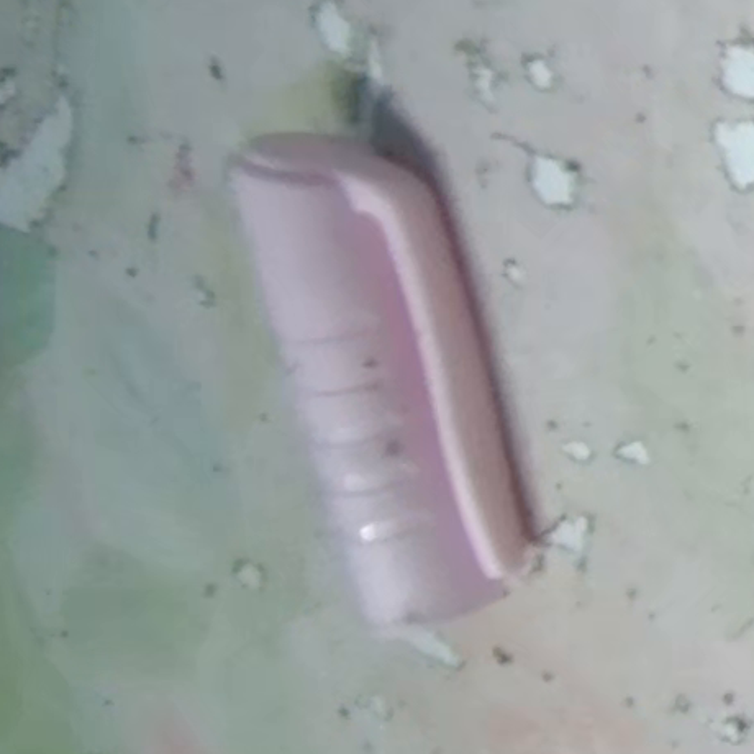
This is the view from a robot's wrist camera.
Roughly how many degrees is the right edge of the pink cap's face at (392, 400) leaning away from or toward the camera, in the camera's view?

Toward by 7°

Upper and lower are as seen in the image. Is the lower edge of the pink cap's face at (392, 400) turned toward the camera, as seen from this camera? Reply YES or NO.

NO

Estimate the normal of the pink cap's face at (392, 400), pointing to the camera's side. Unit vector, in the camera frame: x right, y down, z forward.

x=-0.13, y=0.32, z=-0.94

